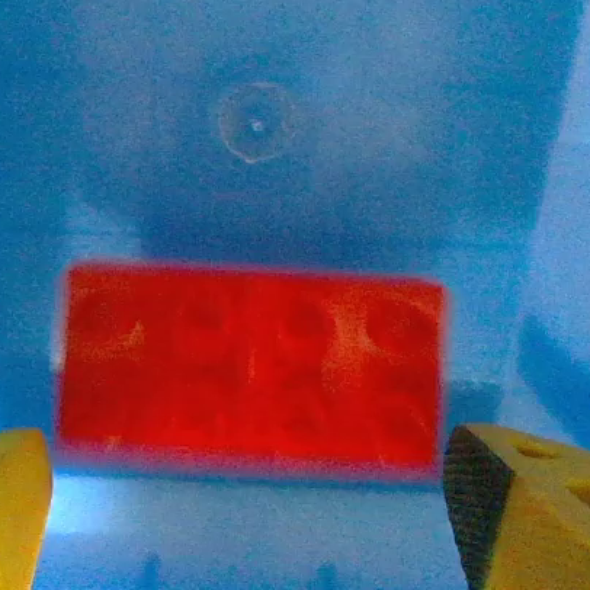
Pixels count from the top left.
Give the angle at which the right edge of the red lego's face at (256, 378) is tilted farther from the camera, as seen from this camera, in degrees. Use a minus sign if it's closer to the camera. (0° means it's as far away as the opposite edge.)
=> 1
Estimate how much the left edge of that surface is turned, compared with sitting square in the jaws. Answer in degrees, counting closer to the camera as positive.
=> 0
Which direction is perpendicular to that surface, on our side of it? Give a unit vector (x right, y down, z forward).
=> x=0.09, y=0.06, z=-0.99
